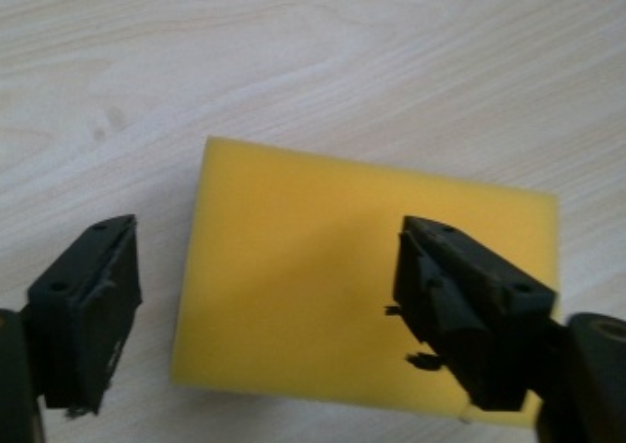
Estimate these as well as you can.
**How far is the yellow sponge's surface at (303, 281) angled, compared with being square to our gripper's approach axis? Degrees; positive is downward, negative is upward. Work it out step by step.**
Normal (right, down, forward): (0.27, -0.18, -0.94)
Fingers: (-0.18, -0.30, 0.94)
Result: -28

